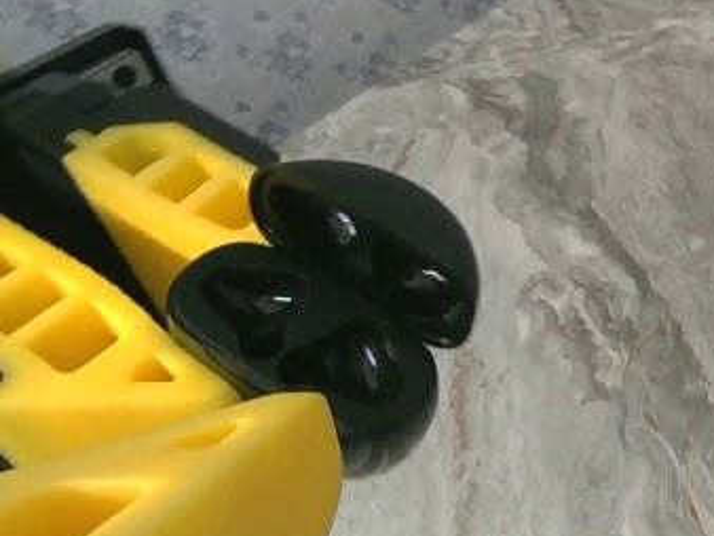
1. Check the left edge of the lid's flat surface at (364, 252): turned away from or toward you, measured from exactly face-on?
Away.
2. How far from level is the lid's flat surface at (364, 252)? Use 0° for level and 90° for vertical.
64°.
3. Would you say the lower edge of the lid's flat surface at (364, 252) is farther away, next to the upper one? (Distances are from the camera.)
Yep.
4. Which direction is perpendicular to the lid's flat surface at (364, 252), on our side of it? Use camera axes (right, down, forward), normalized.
x=-0.62, y=0.47, z=-0.63
